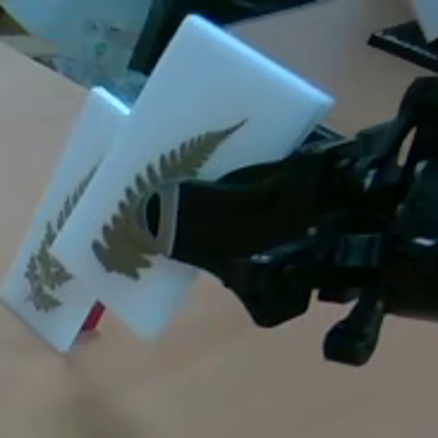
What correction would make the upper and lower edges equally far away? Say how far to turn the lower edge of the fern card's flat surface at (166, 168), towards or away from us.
turn it 4° towards us
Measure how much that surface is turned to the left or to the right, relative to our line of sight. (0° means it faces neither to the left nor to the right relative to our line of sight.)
38° to the left
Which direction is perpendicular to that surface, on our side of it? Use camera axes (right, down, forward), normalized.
x=-0.58, y=0.08, z=-0.81
